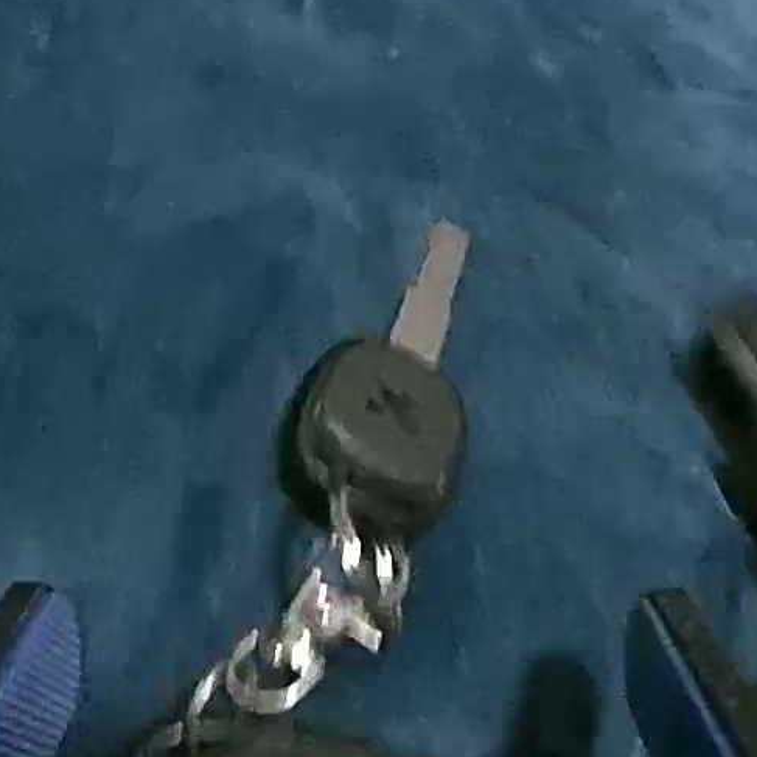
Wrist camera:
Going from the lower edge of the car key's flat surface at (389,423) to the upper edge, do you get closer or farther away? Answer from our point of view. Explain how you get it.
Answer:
Normal (right, down, forward): x=0.38, y=-0.57, z=-0.73
Result: farther away
